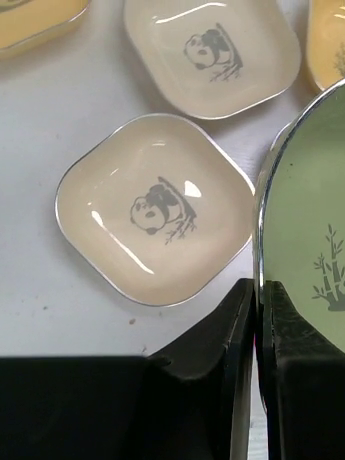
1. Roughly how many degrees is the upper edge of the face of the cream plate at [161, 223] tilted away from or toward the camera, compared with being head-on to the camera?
Away from the camera by 8°
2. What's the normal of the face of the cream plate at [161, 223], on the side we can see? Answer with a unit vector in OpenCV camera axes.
[0.02, -0.13, -0.99]
